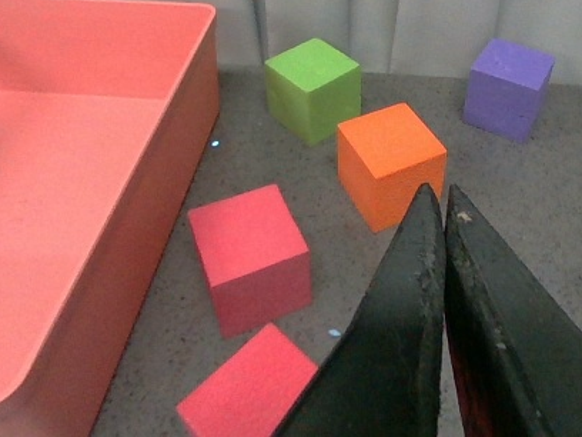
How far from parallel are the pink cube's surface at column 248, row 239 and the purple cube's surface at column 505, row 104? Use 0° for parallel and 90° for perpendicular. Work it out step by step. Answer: Normal (right, down, forward): x=-0.07, y=-0.65, z=-0.76
Other normal: x=-0.58, y=0.65, z=-0.50
Result: 90°
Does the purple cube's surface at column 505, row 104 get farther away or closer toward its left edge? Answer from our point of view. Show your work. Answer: Normal (right, down, forward): x=-0.58, y=0.65, z=-0.50
Result: Farther away
